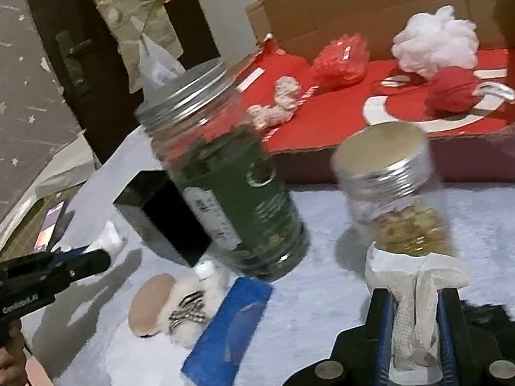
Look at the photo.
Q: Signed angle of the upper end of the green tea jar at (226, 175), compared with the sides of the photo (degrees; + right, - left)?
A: -28
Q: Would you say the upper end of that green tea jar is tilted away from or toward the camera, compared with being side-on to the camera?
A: Toward.
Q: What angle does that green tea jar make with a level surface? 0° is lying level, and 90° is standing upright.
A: 86°.
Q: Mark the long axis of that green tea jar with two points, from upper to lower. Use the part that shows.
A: (178, 71) and (284, 274)
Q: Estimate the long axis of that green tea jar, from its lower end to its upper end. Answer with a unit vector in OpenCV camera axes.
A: [-0.43, -0.79, -0.44]
